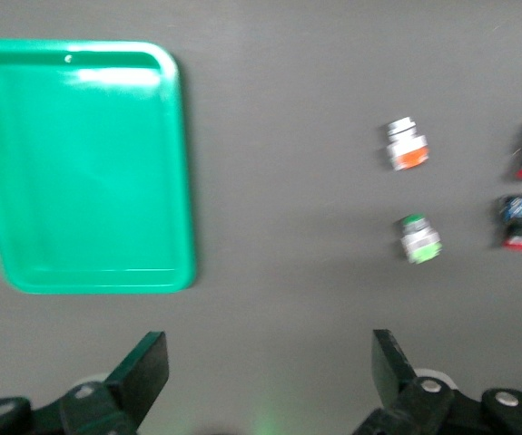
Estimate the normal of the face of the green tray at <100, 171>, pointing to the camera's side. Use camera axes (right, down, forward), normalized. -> (-0.06, 0.26, -0.96)
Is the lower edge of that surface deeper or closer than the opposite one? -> Deeper.
